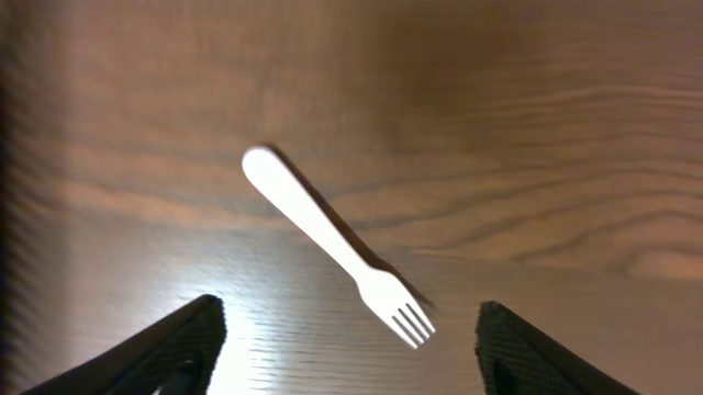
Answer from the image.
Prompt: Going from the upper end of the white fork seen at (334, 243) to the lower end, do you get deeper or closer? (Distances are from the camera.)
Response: deeper

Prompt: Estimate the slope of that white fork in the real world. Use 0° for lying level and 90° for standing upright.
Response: 0°

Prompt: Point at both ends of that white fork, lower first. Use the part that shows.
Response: (426, 340) and (247, 151)

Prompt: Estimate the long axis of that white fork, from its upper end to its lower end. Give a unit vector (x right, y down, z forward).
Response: x=0.68, y=0.73, z=0.08

